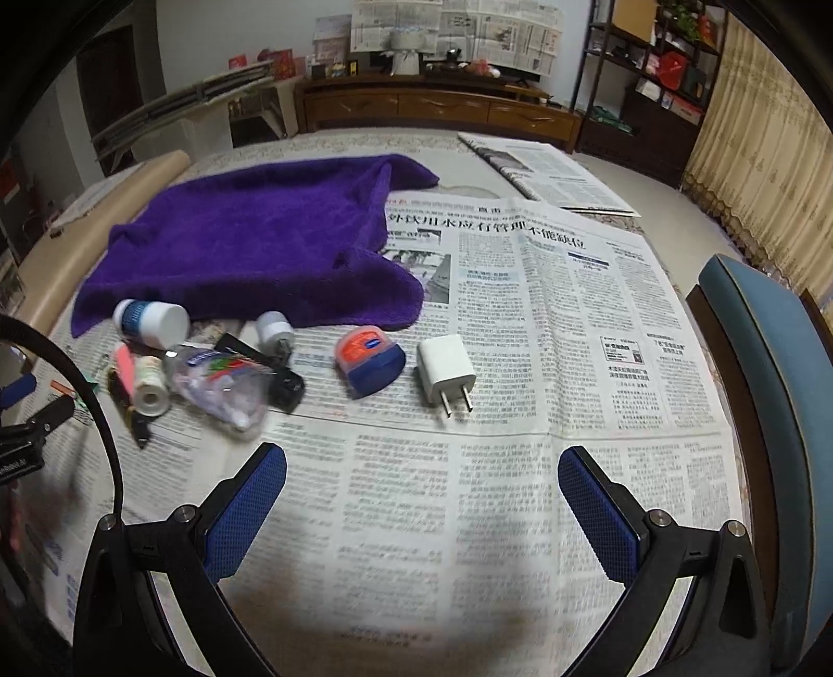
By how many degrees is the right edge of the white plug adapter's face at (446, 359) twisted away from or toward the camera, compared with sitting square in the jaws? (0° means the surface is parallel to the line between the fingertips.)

4 deg away.

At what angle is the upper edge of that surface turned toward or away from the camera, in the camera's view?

30 deg away.

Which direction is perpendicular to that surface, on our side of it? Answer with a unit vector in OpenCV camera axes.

(0.06, -0.55, -0.84)

